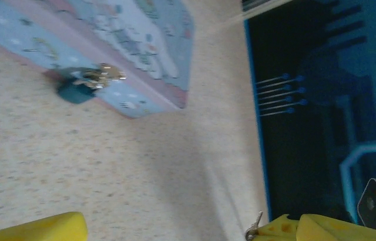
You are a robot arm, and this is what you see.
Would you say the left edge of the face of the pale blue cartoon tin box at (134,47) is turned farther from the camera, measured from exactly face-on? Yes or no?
No

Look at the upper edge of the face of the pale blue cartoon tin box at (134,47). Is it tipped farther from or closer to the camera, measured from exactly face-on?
Farther

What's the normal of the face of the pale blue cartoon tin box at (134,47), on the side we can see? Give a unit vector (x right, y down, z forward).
(0.82, -0.16, -0.54)

